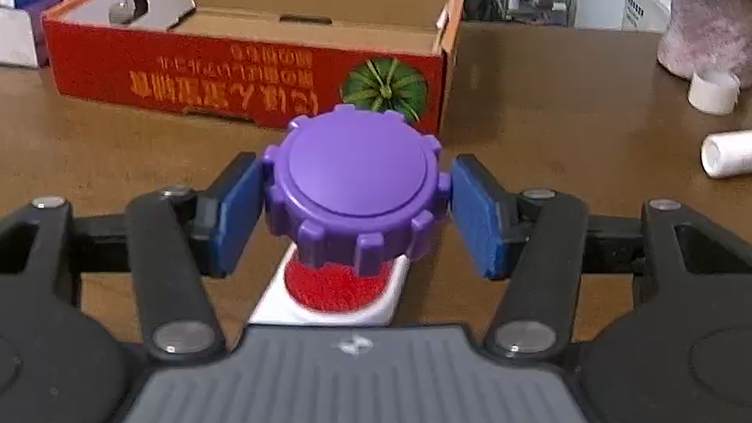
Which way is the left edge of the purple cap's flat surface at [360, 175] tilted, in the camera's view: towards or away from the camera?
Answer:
towards the camera
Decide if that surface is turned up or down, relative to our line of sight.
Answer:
up
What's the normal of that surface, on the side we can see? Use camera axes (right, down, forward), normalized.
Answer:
[0.14, -0.59, -0.79]
